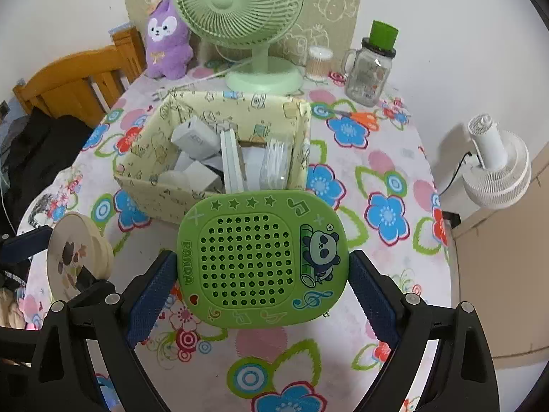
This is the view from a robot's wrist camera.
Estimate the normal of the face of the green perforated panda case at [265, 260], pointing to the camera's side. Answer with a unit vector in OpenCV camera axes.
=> (0.02, -0.22, -0.98)
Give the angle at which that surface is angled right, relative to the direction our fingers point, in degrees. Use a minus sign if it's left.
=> -2
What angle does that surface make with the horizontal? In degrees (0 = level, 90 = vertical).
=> 14°.
